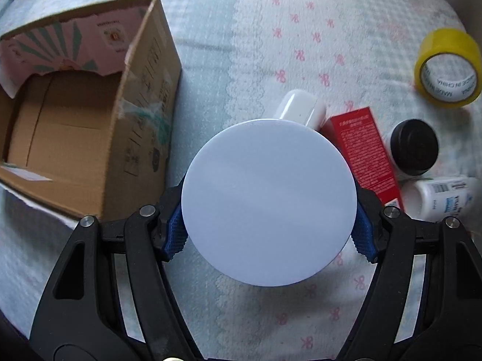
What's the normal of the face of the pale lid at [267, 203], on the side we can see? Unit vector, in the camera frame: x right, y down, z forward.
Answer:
[-0.17, -0.06, -0.98]
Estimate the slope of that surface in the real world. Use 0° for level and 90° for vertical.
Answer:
8 degrees
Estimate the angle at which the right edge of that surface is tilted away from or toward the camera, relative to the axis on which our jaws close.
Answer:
Toward by 3 degrees
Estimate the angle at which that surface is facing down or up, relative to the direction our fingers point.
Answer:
Up by 36 degrees
